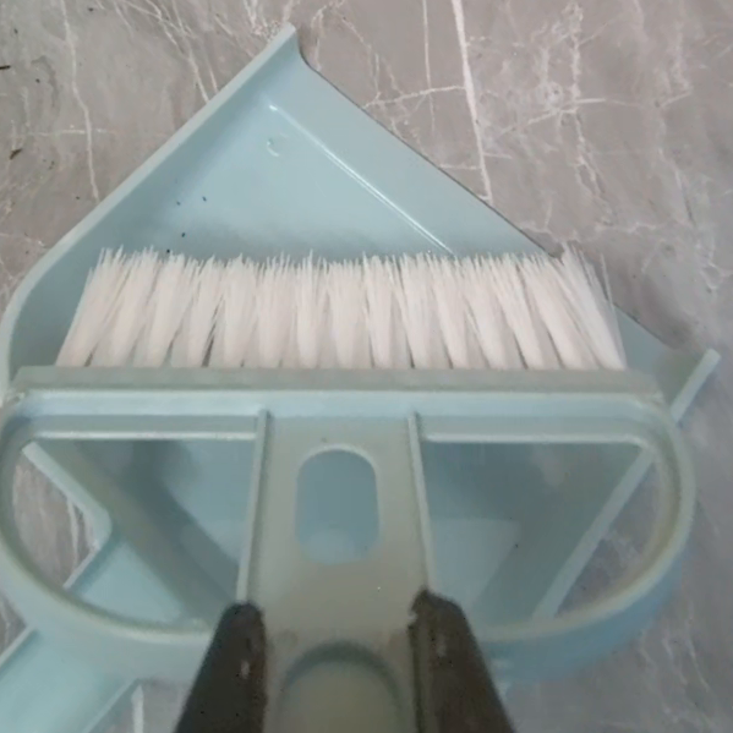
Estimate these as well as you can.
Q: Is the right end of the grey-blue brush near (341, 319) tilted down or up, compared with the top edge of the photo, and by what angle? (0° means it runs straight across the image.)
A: 1 deg down
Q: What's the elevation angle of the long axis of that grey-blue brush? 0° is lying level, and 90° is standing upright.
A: 2 deg
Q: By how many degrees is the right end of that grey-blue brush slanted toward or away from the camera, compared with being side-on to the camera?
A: 0 deg
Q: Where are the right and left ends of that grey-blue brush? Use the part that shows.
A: (626, 324) and (55, 314)
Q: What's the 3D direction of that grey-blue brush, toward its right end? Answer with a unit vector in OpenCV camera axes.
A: x=1.00, y=0.01, z=0.03
